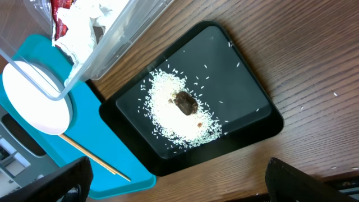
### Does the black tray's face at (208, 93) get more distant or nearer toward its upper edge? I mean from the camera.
nearer

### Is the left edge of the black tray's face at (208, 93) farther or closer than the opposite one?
farther

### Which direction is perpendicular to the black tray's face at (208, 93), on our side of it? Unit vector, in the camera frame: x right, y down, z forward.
[-0.29, 0.43, -0.85]

